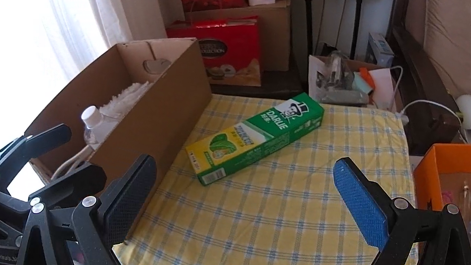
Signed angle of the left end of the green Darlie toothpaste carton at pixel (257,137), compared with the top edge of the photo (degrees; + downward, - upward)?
29
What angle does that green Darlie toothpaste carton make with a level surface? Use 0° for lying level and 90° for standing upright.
1 deg
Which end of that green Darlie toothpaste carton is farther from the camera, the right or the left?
the right end
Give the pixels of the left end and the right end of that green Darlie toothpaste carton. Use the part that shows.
(194,170) and (319,101)
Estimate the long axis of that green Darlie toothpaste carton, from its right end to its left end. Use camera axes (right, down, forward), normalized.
x=-0.86, y=0.45, z=-0.22
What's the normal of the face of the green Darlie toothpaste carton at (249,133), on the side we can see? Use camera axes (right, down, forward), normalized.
x=-0.12, y=-0.63, z=-0.77
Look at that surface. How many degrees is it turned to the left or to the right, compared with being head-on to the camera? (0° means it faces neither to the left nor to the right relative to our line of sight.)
to the left by 5 deg
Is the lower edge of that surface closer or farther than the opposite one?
closer
